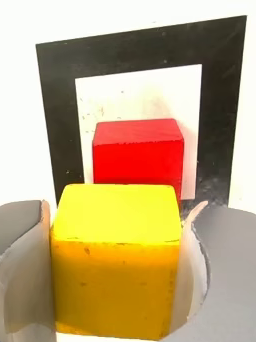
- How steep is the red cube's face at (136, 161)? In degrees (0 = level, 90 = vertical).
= 4 degrees
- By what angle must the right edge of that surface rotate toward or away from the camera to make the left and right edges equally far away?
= turn it away from the camera by 1 degree
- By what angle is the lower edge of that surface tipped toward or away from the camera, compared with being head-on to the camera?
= away by 20 degrees
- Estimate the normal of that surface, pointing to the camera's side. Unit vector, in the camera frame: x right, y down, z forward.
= x=-0.03, y=0.37, z=-0.93
